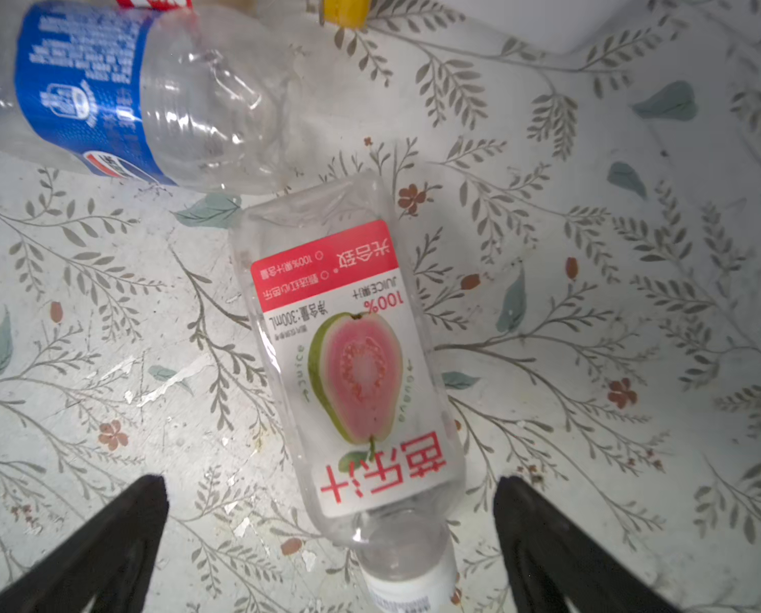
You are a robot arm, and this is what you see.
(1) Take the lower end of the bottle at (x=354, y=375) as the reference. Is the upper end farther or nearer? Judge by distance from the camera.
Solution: Nearer.
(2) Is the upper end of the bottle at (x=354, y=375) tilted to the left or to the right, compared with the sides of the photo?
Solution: To the left.
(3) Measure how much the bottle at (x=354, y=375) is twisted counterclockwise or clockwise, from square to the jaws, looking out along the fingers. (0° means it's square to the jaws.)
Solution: 21° counterclockwise.
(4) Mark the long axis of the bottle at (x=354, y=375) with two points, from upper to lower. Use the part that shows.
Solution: (x=294, y=191) and (x=429, y=611)
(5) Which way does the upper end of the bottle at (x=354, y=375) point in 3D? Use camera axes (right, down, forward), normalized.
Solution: x=-0.32, y=-0.94, z=-0.11
